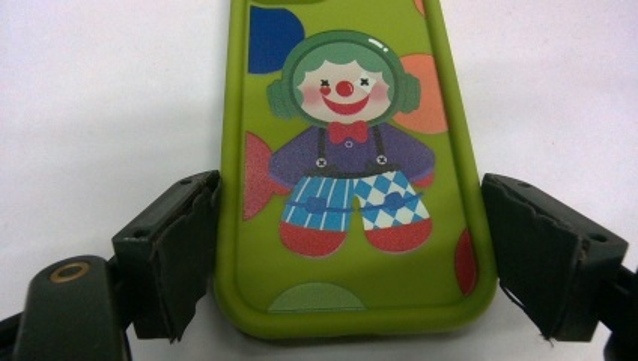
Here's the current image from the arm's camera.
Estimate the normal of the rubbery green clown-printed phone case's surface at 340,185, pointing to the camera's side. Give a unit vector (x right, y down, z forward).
x=0.01, y=-0.31, z=-0.95
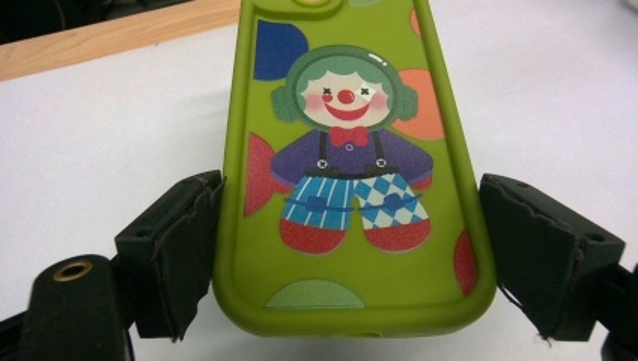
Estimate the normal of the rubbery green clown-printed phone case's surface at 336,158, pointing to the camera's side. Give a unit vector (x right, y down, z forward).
x=0.02, y=-0.41, z=-0.91
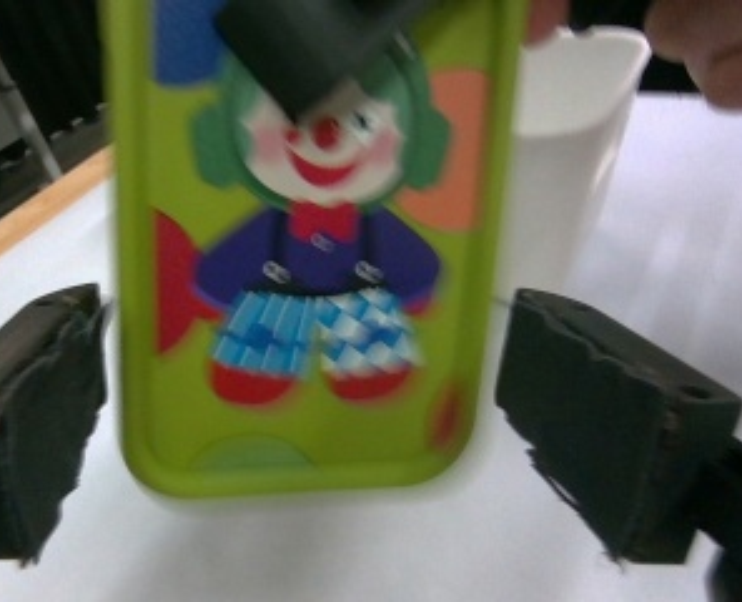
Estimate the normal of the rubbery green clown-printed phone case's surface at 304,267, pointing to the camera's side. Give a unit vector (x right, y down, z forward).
x=0.29, y=0.21, z=-0.93
